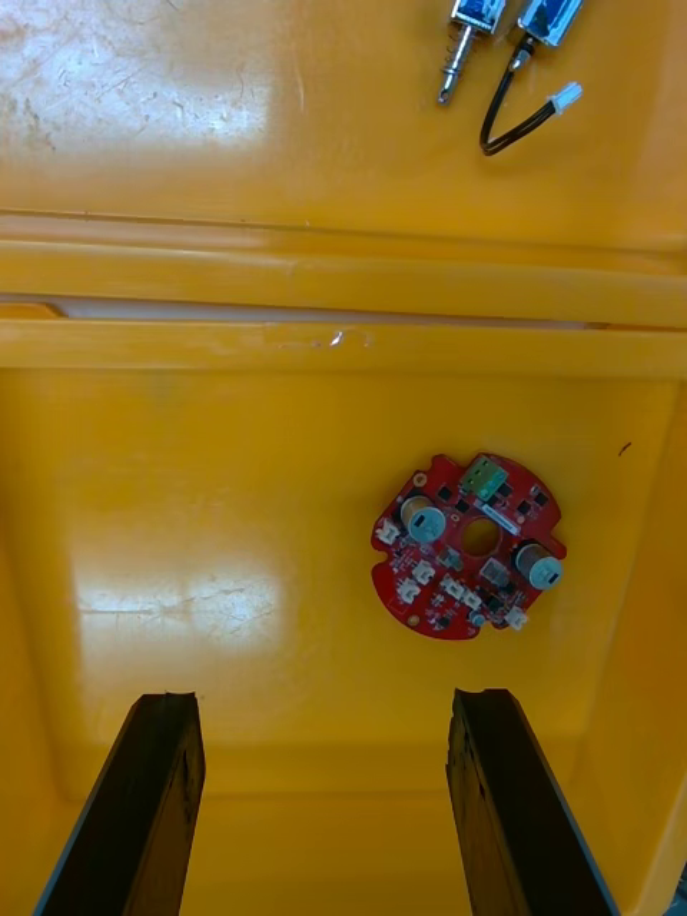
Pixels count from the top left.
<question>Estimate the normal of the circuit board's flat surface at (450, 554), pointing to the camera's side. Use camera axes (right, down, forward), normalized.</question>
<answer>x=0.19, y=0.25, z=-0.95</answer>
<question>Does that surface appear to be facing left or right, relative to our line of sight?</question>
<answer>Right.</answer>
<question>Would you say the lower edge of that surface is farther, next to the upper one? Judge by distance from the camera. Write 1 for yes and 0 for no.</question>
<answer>1</answer>
